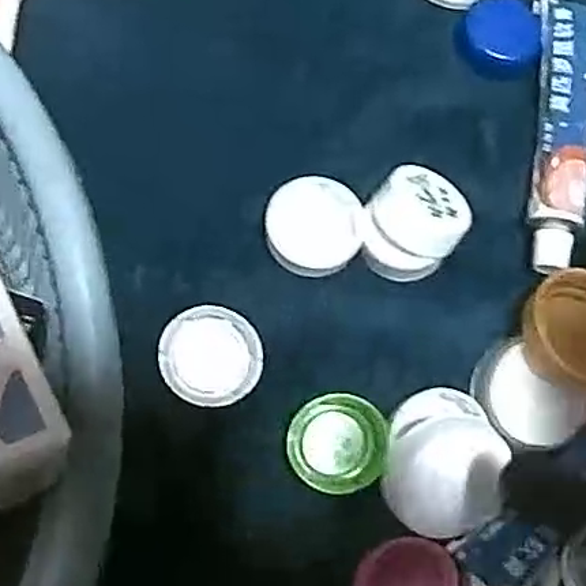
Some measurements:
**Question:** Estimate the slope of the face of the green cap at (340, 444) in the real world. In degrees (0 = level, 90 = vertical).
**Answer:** 7°

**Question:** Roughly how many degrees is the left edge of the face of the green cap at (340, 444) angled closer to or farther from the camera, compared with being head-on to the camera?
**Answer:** 0°

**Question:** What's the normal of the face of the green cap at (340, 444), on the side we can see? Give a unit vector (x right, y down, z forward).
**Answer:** x=-0.05, y=-0.24, z=-0.97

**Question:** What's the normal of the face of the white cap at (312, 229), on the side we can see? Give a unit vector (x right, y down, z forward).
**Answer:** x=0.10, y=-0.33, z=-0.94

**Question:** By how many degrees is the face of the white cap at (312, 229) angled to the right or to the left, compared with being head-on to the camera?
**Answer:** 8° right

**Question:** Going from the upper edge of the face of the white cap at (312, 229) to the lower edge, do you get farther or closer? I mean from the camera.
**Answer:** Closer

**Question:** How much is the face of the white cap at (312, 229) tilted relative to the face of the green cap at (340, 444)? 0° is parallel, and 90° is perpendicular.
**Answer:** 11°

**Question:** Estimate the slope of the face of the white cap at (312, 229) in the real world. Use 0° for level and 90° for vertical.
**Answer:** 8°

